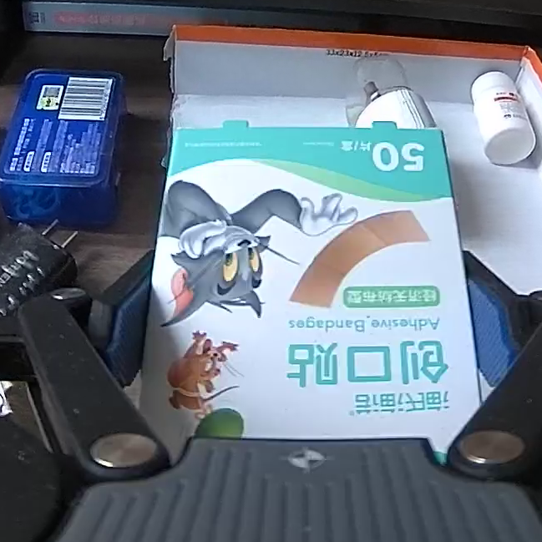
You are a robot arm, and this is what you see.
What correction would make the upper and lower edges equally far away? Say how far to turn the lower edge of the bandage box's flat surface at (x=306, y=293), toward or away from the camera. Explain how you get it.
Normal (right, down, forward): (-0.04, -0.45, -0.89)
Result: Turn it away from the camera by 25 degrees.
